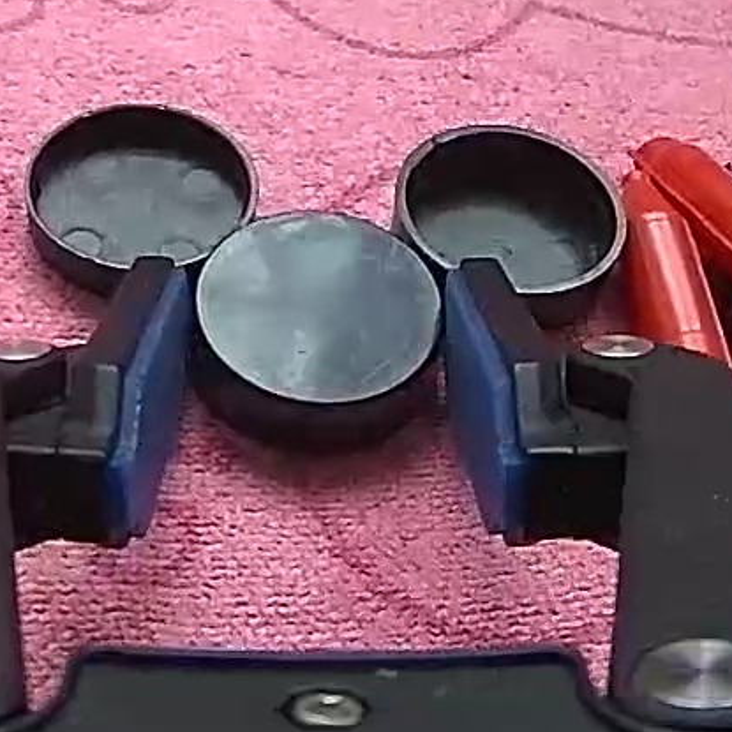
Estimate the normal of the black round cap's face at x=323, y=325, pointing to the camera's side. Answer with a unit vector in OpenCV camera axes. x=0.13, y=-0.55, z=-0.82
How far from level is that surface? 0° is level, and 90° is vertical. 3°
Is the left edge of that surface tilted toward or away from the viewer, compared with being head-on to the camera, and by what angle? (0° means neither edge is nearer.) toward the viewer by 7°
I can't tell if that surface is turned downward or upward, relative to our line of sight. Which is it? upward
